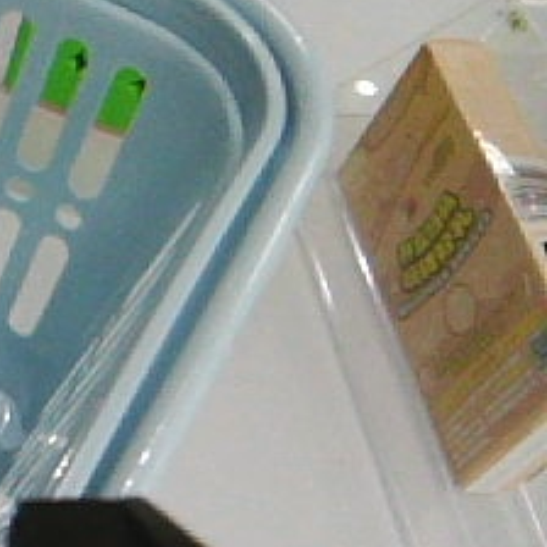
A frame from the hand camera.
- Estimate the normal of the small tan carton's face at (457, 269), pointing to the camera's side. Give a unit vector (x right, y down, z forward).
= x=-0.89, y=-0.04, z=-0.46
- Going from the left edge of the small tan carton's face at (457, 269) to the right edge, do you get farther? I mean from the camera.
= No
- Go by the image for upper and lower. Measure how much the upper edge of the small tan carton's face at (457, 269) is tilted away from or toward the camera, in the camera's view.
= Away by 4°
